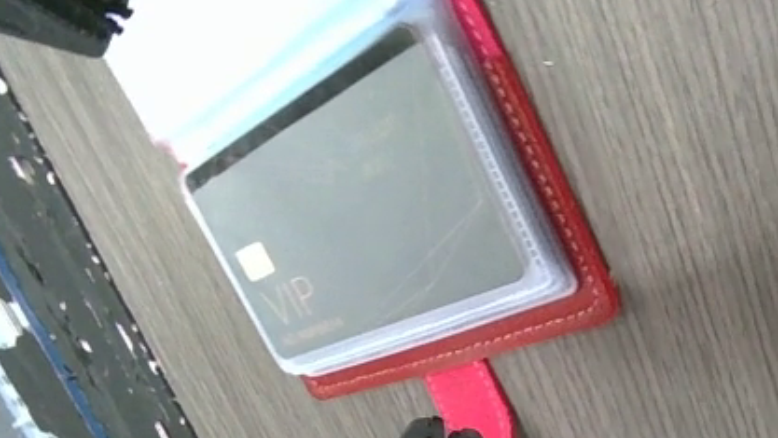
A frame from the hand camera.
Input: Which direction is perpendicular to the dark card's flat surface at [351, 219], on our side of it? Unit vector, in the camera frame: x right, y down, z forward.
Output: x=-0.57, y=0.34, z=-0.75
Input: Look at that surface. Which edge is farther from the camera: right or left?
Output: the left edge
